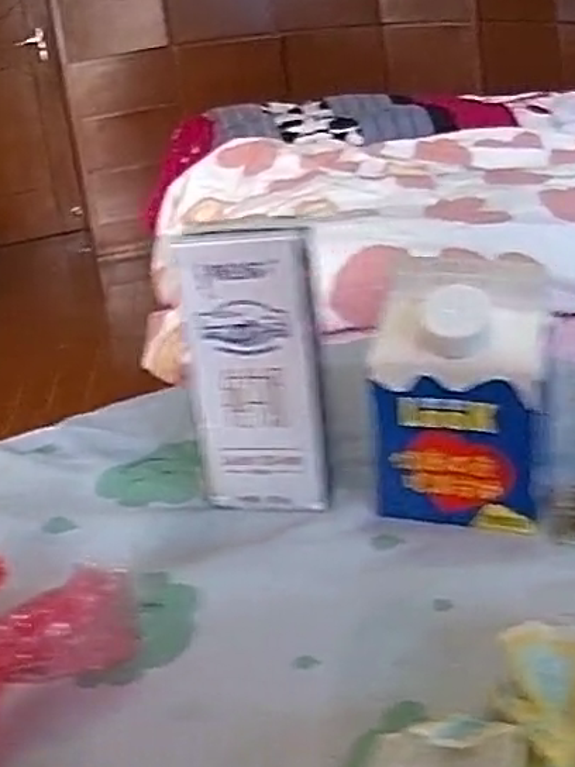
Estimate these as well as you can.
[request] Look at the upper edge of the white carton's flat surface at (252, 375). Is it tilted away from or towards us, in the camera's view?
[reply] towards
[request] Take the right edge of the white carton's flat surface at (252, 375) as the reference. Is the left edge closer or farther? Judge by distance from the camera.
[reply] farther
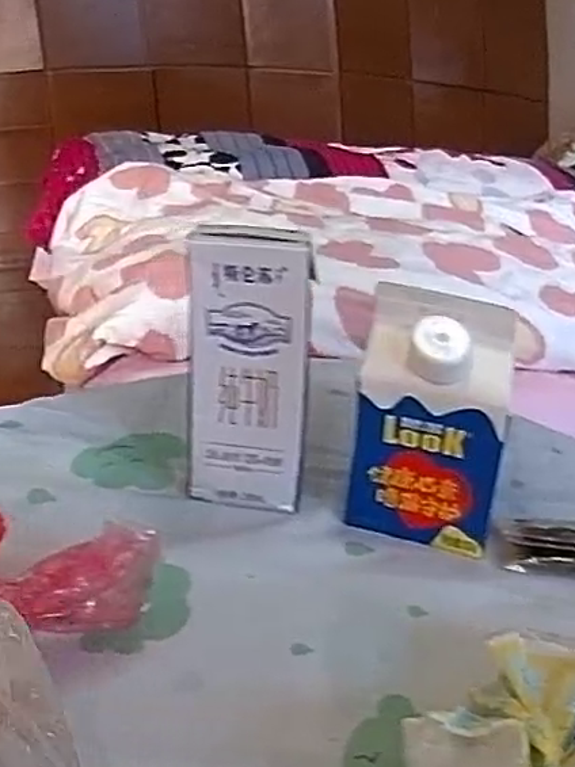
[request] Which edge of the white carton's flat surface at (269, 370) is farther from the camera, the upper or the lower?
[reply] lower
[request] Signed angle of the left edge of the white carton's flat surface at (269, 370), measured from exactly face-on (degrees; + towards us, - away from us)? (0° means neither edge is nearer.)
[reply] -6
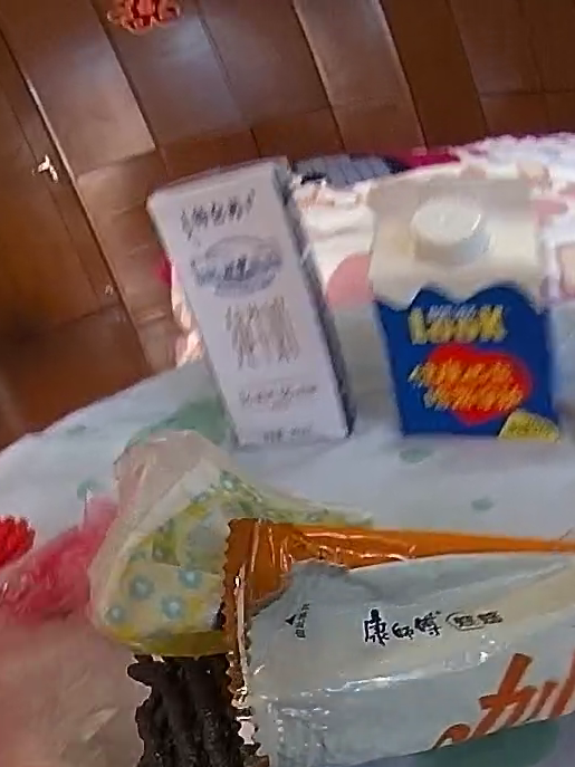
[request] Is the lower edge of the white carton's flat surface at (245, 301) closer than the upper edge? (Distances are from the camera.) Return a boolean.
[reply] false
